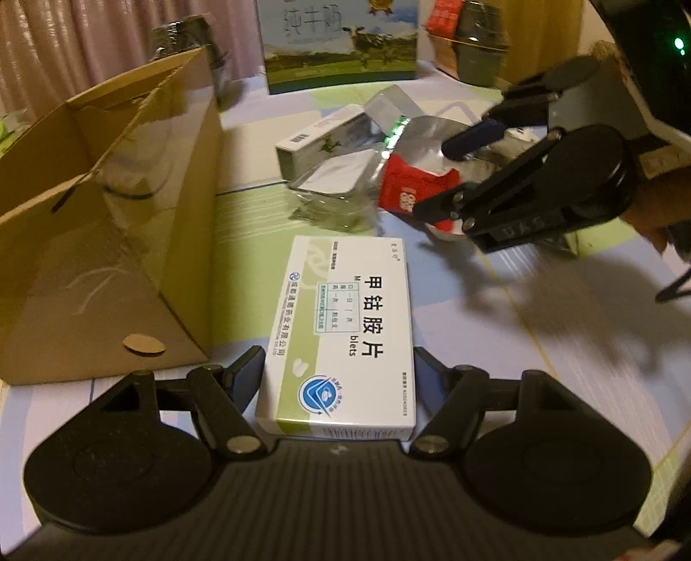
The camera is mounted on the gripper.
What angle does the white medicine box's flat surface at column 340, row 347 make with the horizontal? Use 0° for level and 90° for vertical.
2°
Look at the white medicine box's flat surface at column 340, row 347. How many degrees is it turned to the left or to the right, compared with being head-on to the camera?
left by 3°
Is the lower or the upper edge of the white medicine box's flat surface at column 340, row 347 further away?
upper
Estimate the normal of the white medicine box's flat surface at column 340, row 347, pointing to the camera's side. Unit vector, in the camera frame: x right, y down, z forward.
x=-0.03, y=-0.65, z=-0.76
